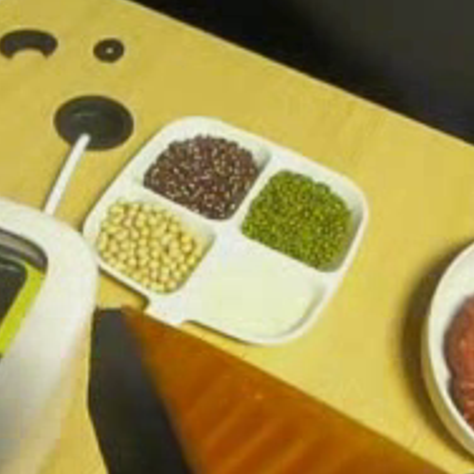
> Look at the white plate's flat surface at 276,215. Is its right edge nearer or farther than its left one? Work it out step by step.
Normal (right, down, forward): (0.25, -0.52, -0.81)
Result: farther
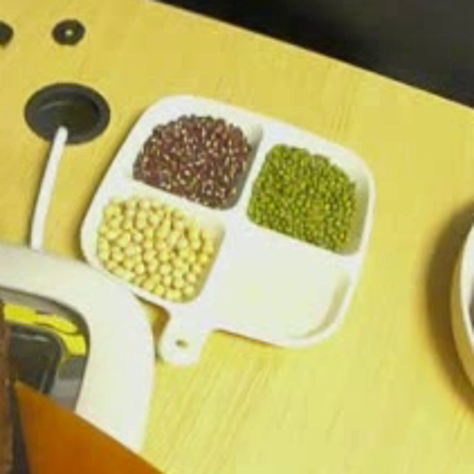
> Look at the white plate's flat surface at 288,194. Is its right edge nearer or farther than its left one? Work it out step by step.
Normal (right, down, forward): (0.25, -0.46, -0.85)
Result: farther
